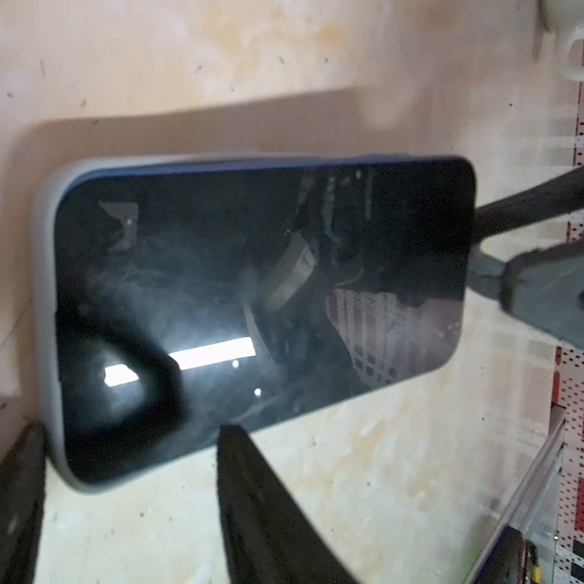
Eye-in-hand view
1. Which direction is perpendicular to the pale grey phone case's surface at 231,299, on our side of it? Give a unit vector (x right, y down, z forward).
x=0.70, y=0.26, z=-0.66
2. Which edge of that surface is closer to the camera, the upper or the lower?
The upper edge
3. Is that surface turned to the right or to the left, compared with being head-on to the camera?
To the right
